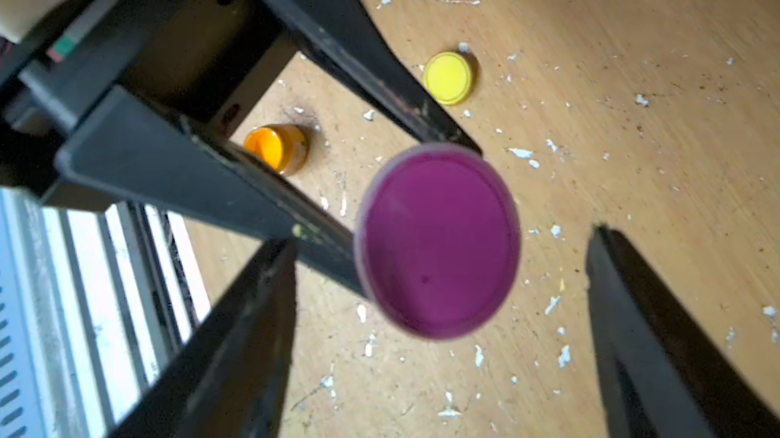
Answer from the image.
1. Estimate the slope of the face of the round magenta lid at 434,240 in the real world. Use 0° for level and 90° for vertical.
16 deg.
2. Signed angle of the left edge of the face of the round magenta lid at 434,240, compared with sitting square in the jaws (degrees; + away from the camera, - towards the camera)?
-2
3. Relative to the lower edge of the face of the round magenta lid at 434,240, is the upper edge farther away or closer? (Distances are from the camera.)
Closer.
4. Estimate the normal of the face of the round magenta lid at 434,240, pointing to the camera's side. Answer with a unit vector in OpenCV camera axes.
x=-0.04, y=0.20, z=-0.98
